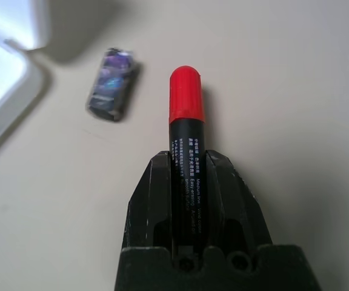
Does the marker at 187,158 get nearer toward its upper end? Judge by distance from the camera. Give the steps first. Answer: Ends: upper 184,66; lower 190,253
Axis, lower to upper (right, down, forward): x=-0.01, y=-0.95, z=0.33
Result: Nope
